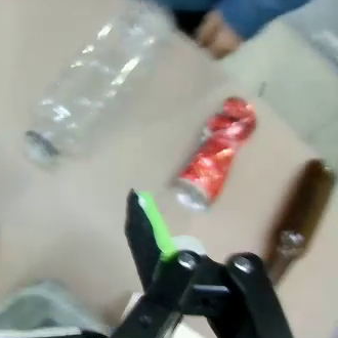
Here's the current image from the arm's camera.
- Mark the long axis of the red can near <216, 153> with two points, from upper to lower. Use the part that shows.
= <242, 99> and <187, 206>
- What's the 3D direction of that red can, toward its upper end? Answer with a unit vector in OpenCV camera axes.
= [0.48, -0.78, 0.40]
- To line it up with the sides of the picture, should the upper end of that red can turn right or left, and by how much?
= Turn it left by 27 degrees
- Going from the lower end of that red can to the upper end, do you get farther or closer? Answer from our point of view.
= Farther
